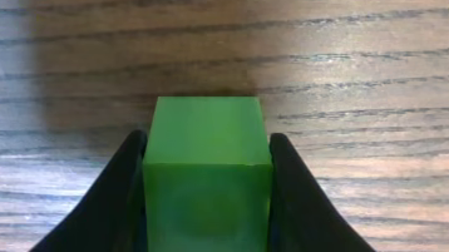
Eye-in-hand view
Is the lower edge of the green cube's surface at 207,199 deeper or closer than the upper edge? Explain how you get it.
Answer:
Normal (right, down, forward): [0.03, 0.45, -0.89]
Result: deeper
